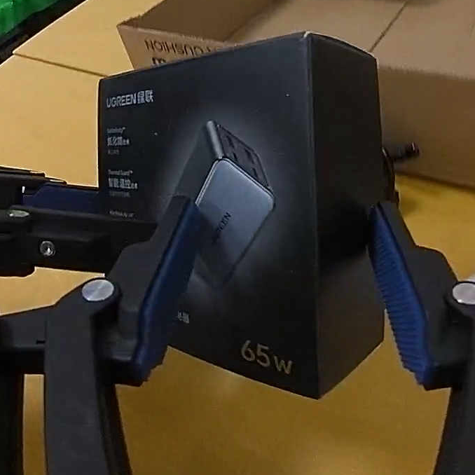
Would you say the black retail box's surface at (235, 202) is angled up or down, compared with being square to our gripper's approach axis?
up
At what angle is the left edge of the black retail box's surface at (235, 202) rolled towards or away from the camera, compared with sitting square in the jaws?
away from the camera by 37°
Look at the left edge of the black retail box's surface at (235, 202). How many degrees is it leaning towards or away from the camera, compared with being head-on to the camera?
away from the camera by 43°
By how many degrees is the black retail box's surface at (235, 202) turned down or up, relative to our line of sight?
down by 7°
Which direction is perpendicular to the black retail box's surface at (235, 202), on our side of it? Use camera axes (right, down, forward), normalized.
(-0.67, 0.16, -0.72)
